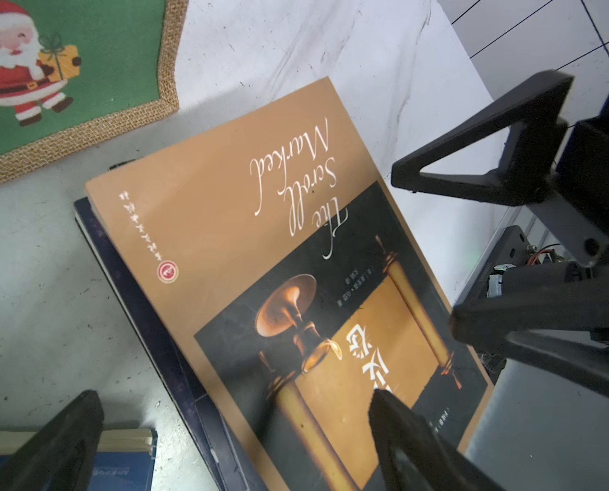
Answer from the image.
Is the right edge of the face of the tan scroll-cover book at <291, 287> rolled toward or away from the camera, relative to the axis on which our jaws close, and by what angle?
24 degrees away
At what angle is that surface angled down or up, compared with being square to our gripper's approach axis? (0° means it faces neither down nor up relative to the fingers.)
36 degrees up
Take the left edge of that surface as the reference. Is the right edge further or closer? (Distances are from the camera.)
further
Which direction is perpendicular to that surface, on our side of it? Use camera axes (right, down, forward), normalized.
(0.63, -0.16, -0.76)
